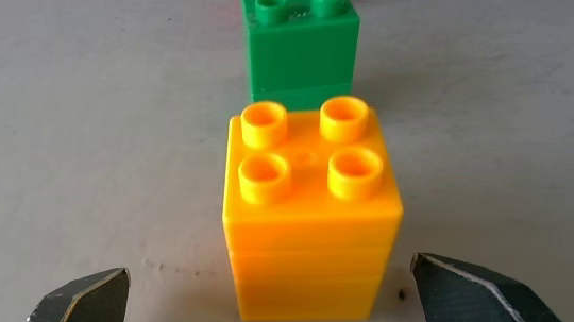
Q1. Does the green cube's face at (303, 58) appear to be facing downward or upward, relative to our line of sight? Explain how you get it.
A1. Normal (right, down, forward): (0.09, 0.70, -0.71)
Result: Down

